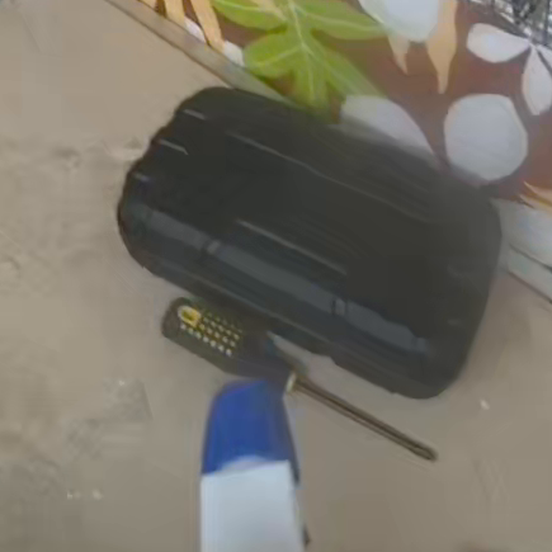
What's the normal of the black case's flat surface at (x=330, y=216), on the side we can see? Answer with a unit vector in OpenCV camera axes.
x=0.09, y=-0.54, z=-0.84

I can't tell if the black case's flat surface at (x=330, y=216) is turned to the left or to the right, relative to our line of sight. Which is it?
to the right

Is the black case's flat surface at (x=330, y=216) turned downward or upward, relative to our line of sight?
upward

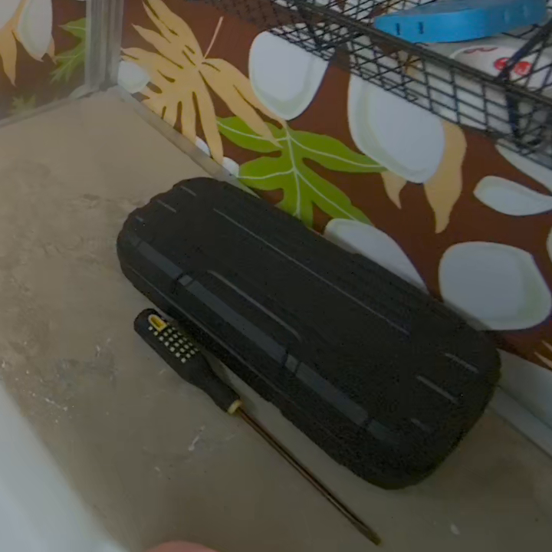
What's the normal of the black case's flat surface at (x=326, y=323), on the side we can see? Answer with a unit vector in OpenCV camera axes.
x=0.24, y=-0.63, z=-0.74

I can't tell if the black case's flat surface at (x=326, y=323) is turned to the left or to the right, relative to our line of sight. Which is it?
to the right

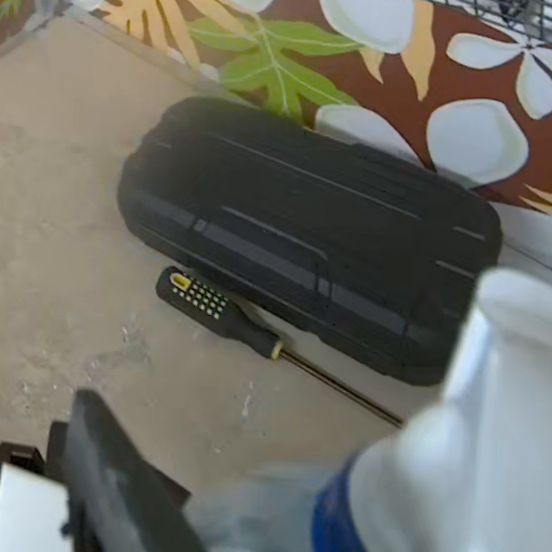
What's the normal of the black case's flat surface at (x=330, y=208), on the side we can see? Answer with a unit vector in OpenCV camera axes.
x=0.12, y=-0.54, z=-0.83

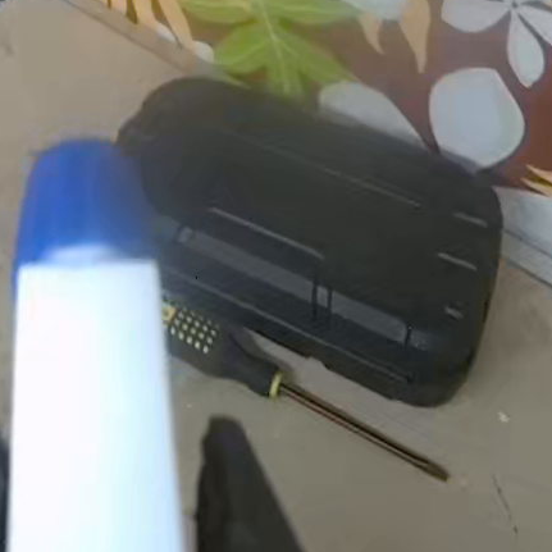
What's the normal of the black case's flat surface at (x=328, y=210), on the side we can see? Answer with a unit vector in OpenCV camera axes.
x=0.06, y=-0.59, z=-0.80

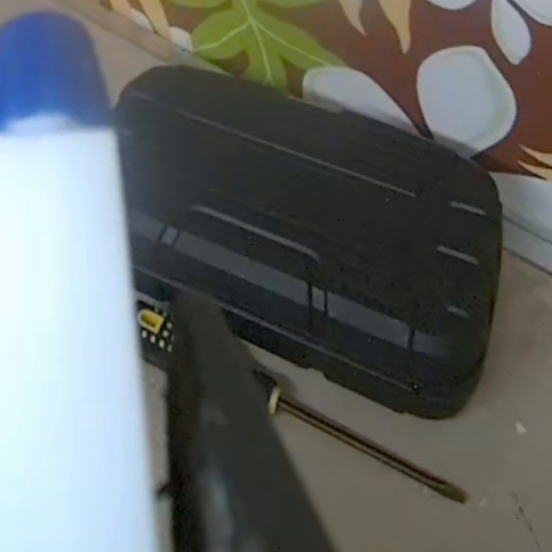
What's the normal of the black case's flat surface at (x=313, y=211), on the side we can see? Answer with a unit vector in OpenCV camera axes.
x=0.03, y=-0.60, z=-0.80

